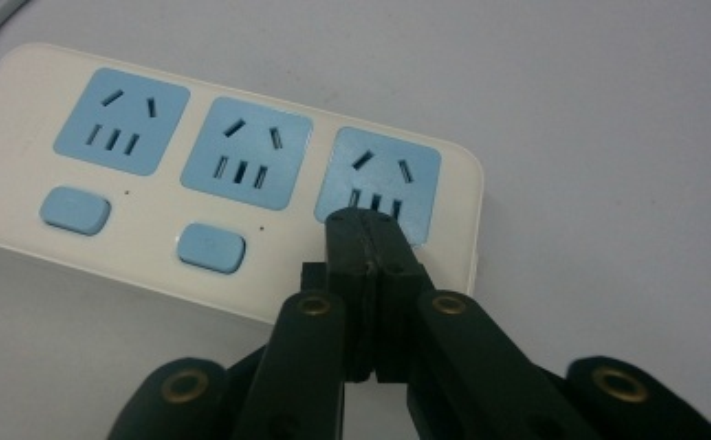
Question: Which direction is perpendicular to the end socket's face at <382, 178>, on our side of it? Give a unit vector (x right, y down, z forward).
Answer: (0.13, -0.34, -0.93)

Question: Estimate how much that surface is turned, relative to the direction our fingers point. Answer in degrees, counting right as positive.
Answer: 3

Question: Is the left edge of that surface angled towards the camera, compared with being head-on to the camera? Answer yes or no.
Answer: yes

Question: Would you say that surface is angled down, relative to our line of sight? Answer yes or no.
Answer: no

